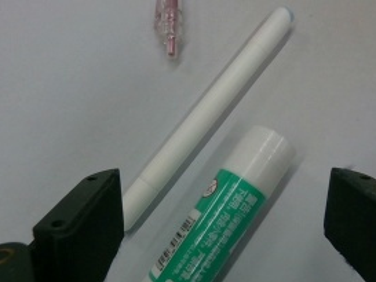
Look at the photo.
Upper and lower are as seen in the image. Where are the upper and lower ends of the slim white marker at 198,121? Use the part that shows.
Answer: 289,10 and 116,223
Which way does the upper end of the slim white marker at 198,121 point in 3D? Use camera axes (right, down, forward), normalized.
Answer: (0.62, -0.76, 0.18)
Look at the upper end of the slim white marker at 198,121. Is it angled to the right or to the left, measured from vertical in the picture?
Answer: Right
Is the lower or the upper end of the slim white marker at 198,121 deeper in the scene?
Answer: Upper
